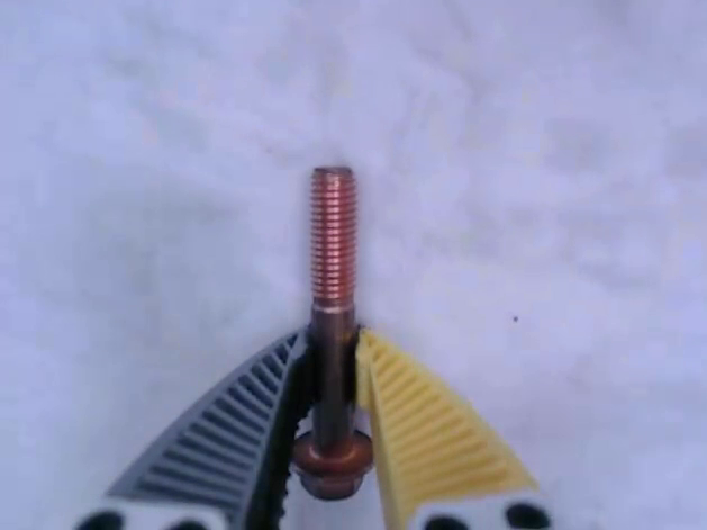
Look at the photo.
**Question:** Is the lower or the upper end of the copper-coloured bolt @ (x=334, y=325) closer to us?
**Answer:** Upper.

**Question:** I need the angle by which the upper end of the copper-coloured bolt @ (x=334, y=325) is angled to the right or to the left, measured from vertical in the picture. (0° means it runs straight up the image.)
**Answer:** 0°.

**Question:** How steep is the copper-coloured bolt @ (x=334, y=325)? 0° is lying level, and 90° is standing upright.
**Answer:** 5°.

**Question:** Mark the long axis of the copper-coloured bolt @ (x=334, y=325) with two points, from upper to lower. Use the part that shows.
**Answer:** (x=333, y=166) and (x=334, y=499)

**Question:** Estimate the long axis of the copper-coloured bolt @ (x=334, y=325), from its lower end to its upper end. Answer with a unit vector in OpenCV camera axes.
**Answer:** [0.01, -0.98, -0.20]

